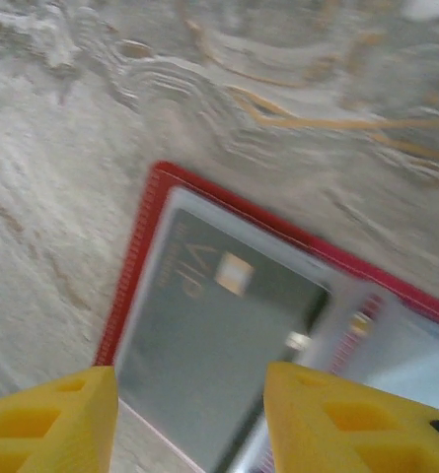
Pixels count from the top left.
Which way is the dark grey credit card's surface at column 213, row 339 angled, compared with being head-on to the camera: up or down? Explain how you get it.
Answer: Normal (right, down, forward): x=-0.45, y=0.21, z=-0.87
Result: down
